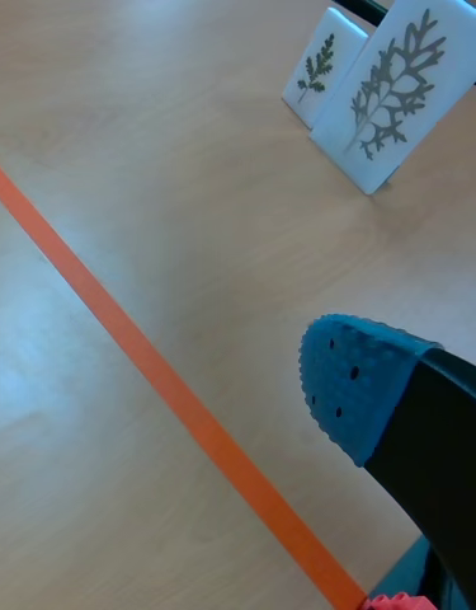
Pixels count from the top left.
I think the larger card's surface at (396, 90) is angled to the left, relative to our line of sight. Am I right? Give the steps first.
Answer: Normal (right, down, forward): [-0.76, 0.29, -0.58]
Result: Yes.
